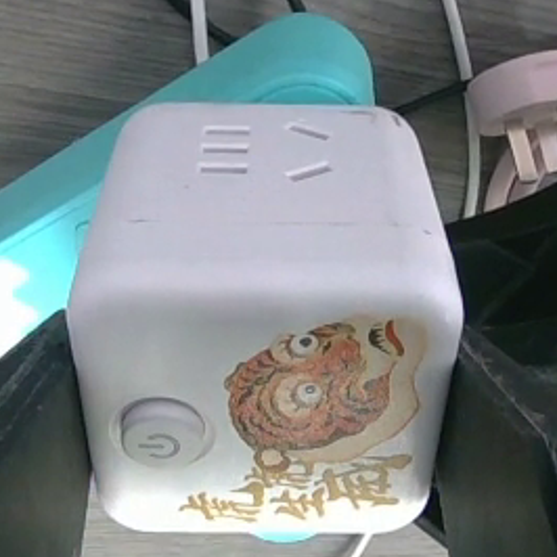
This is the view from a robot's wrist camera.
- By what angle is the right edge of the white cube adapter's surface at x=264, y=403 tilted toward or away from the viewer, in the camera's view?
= 0 degrees
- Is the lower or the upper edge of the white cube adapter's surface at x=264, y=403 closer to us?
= Upper
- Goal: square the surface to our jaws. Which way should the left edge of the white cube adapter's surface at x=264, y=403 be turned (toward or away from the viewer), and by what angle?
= Turn it away from the viewer by 1 degree
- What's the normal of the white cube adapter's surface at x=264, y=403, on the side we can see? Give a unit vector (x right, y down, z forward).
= x=0.02, y=0.61, z=-0.80
